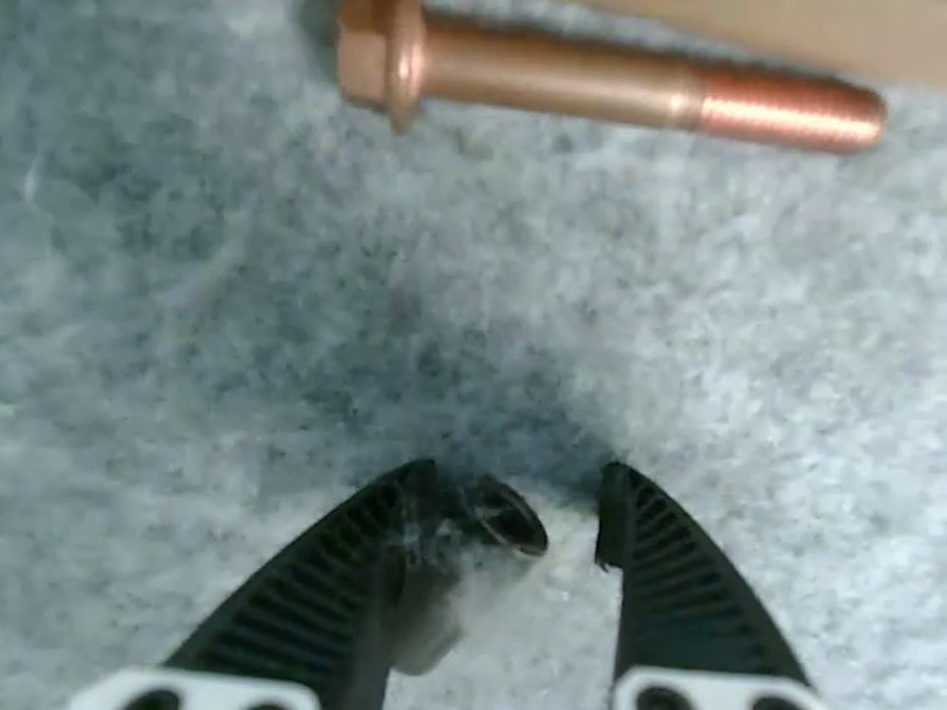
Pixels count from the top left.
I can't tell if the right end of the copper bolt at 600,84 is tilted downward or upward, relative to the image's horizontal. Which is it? Down.
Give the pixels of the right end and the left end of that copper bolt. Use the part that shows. 883,125 and 338,46
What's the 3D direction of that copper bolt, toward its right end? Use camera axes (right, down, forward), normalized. x=0.99, y=0.10, z=0.06
